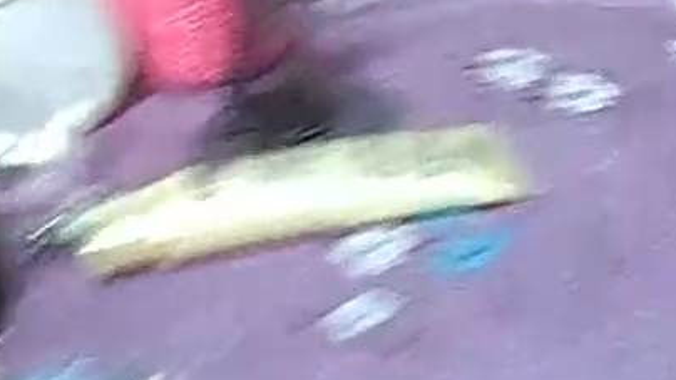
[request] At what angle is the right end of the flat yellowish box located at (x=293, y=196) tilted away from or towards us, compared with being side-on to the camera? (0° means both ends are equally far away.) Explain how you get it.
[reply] Ends: right (x=527, y=158); left (x=62, y=253)
Axis, left to right (right, down, forward): x=0.98, y=-0.17, z=0.09
Result: 3° away
